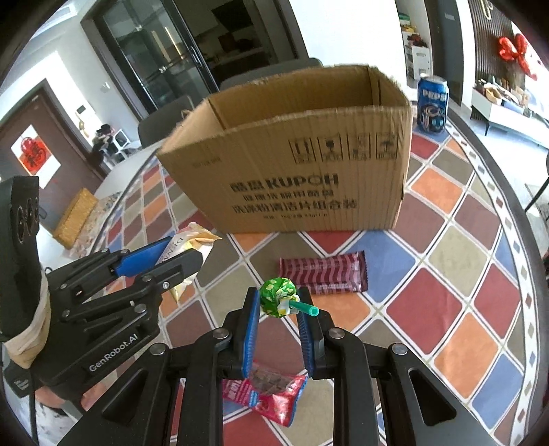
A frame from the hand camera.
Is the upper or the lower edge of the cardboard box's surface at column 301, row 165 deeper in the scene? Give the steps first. Normal (right, down, forward): x=-0.17, y=0.83, z=-0.53
Result: Lower
